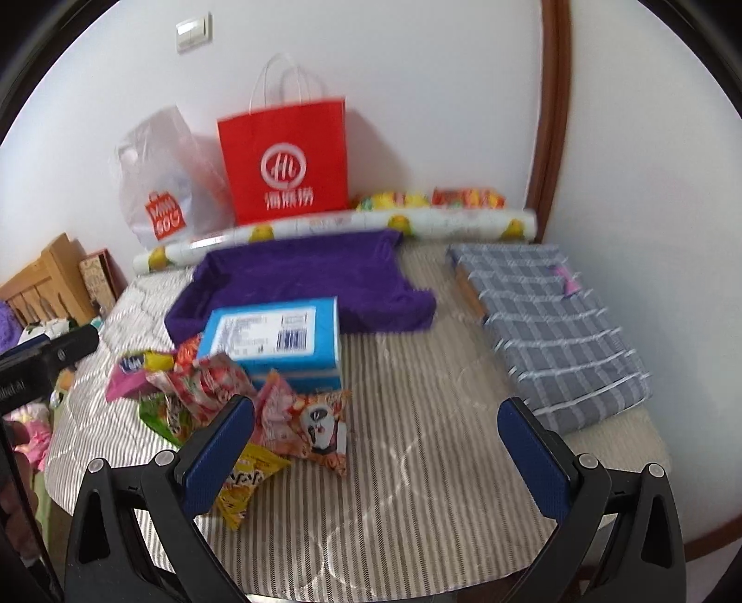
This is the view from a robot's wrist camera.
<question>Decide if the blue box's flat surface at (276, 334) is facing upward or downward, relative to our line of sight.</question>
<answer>up</answer>
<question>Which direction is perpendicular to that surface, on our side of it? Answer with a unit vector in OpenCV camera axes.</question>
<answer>[-0.02, -0.74, -0.67]</answer>
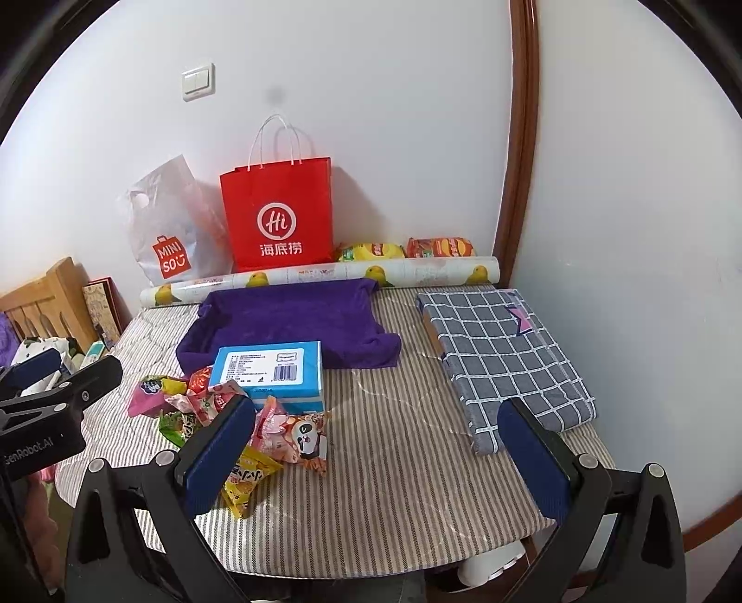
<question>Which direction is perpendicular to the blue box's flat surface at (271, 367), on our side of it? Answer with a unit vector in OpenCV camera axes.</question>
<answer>[0.02, -0.82, -0.58]</answer>
